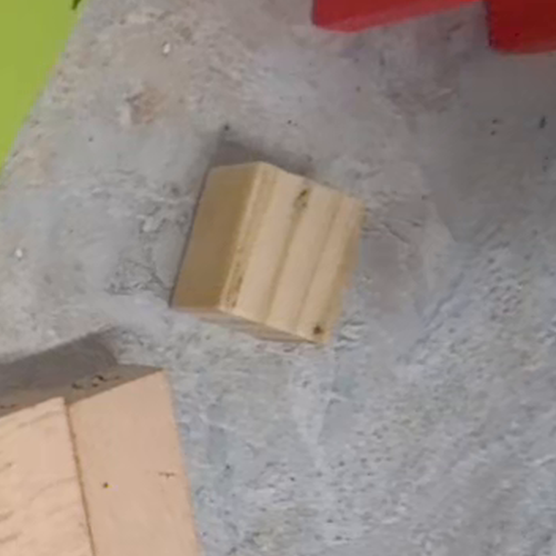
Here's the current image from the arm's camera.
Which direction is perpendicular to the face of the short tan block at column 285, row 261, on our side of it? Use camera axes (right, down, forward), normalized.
(0.71, 0.03, -0.70)

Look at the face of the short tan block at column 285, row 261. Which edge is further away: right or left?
the right edge

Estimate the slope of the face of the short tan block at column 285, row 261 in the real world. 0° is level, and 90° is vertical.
1°

